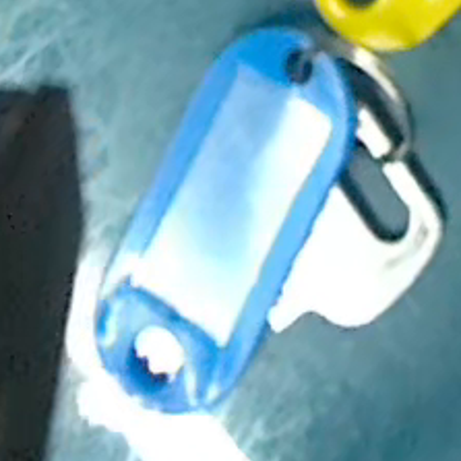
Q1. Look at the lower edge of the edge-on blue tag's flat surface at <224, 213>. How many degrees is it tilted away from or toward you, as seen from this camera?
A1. 19° away.

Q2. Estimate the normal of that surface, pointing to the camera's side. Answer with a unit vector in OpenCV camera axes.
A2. [-0.20, 0.32, -0.93]

